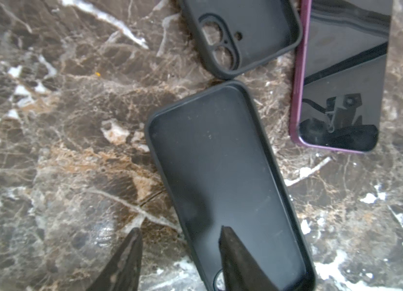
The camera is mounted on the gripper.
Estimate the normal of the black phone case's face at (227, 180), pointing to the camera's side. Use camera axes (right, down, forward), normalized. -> x=0.27, y=0.00, z=-0.96
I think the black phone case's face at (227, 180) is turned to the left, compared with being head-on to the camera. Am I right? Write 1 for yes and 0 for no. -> 0
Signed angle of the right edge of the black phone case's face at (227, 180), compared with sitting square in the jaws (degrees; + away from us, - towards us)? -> 8
